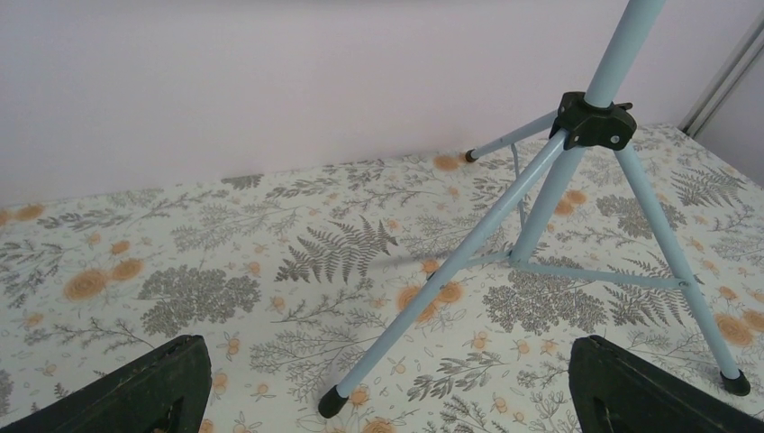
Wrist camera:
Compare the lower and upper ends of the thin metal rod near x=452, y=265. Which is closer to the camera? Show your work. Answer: Ends: lower x=338, y=394; upper x=567, y=133
Axis, upper to lower (right, down, forward): [-0.62, 0.76, 0.18]
Result: Upper.
